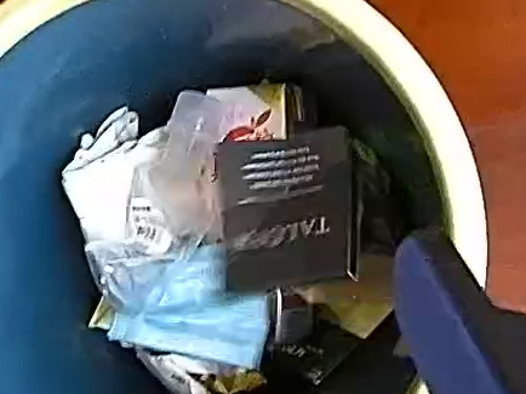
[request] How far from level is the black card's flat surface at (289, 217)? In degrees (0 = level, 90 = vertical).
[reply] 5 degrees
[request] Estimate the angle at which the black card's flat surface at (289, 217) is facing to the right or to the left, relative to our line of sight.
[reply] 11 degrees to the left
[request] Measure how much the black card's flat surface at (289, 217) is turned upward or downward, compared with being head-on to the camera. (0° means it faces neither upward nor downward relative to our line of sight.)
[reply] 3 degrees downward
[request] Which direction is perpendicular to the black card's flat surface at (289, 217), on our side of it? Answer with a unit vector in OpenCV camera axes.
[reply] [-0.22, 0.02, -0.97]
